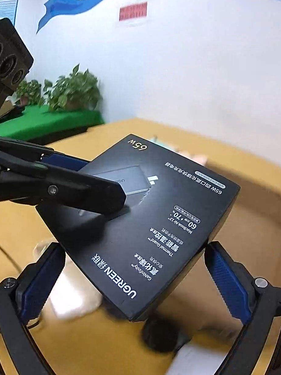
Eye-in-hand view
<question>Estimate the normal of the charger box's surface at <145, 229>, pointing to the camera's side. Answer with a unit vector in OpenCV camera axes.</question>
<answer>(-0.08, -0.56, -0.83)</answer>
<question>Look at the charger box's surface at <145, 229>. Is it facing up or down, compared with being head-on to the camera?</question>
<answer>up</answer>
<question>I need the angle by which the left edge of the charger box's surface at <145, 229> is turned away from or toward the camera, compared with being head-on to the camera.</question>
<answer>3 degrees away</answer>
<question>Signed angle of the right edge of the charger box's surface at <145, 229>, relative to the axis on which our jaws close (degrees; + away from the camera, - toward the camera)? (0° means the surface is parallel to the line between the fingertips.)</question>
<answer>-7</answer>
